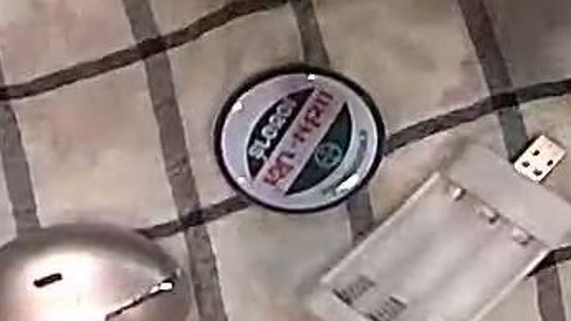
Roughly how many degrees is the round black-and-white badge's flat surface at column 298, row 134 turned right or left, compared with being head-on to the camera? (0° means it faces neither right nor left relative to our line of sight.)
Right by 3 degrees.
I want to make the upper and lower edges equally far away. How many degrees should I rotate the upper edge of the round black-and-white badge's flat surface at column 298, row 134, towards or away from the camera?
Turn it away from the camera by 4 degrees.
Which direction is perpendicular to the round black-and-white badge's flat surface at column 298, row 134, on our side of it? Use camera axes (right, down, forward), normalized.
x=0.04, y=0.09, z=-1.00
